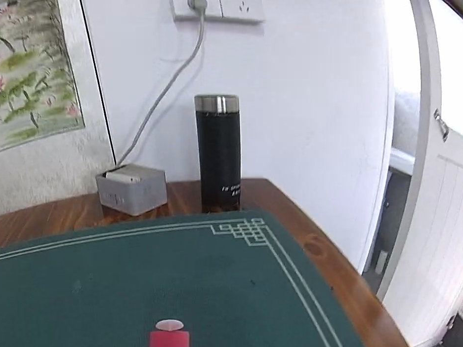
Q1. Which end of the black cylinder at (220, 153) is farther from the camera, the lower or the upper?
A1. lower

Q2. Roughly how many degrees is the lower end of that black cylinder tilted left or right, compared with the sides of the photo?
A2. 2 degrees right

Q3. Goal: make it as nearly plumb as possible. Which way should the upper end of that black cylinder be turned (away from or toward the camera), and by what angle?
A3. 0 degrees

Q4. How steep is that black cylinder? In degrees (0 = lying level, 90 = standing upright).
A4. 90 degrees

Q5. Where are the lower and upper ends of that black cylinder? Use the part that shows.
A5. (221, 212) and (217, 94)

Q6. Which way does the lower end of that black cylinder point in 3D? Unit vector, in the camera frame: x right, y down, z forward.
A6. [-0.03, 0.96, 0.29]

